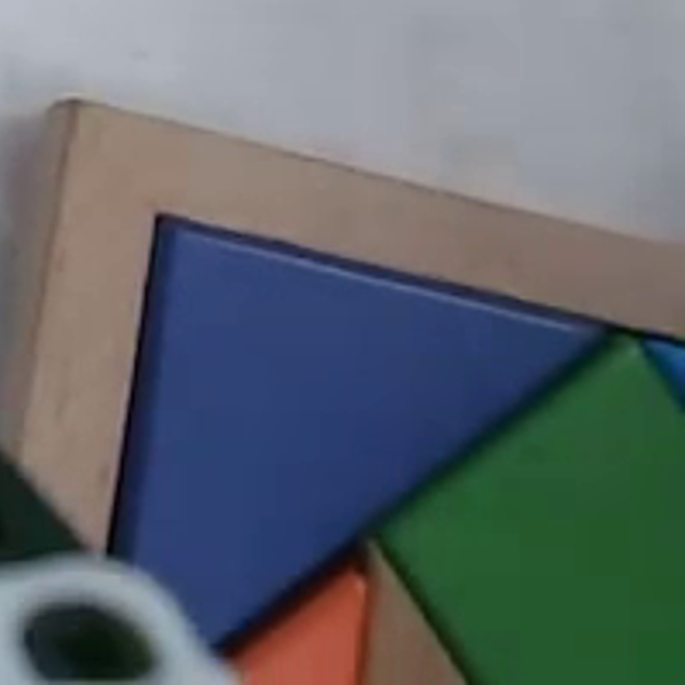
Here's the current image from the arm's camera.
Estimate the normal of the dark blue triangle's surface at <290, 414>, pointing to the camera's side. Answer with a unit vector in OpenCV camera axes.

[0.52, 0.06, -0.85]

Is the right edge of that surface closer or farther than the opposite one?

Farther

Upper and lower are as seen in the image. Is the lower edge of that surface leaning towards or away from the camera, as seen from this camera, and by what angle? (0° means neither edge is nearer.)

7° away

